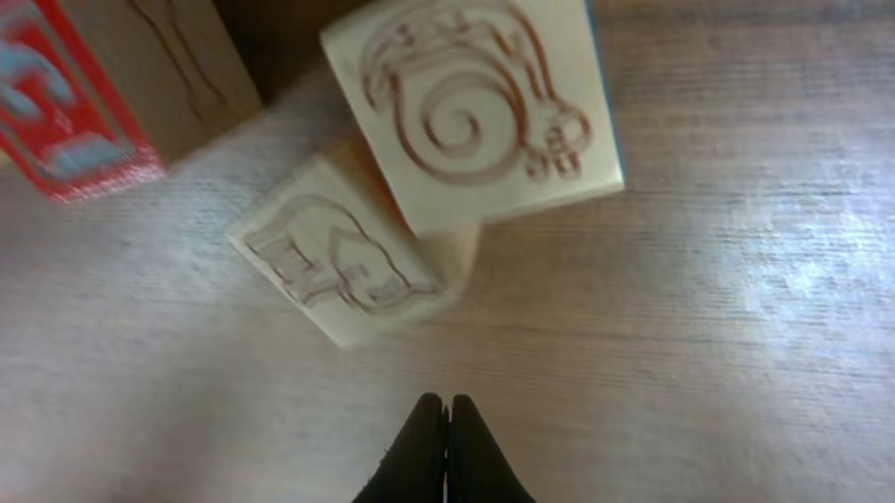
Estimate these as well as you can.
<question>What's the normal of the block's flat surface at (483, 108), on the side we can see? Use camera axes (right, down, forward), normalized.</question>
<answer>[-0.20, 0.52, -0.83]</answer>
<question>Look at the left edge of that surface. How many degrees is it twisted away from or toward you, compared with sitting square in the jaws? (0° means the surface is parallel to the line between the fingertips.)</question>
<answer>Away from me by 12 degrees.</answer>
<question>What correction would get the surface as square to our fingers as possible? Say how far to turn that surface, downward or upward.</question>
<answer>Turn it upward by 8 degrees.</answer>
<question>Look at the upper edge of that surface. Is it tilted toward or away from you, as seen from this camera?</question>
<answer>Toward me.</answer>
